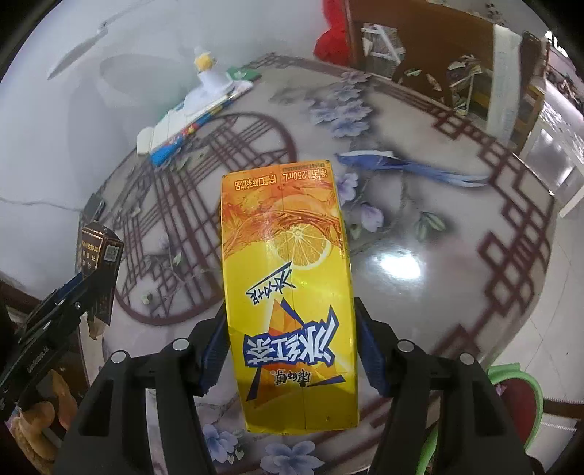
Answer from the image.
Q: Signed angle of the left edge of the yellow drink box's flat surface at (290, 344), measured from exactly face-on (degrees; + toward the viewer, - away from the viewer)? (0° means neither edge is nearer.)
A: -6
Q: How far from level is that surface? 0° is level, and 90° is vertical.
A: 15 deg.
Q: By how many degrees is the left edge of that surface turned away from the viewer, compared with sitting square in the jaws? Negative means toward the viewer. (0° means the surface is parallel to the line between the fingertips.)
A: 6
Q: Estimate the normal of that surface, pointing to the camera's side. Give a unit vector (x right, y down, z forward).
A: (-0.10, -0.28, -0.96)
